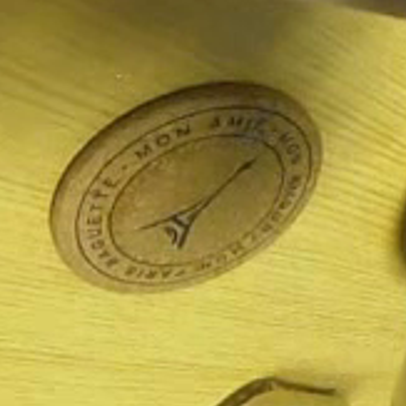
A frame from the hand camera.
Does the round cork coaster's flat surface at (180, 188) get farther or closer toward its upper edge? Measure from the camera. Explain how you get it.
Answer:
Normal (right, down, forward): [0.43, 0.63, -0.65]
Result: closer
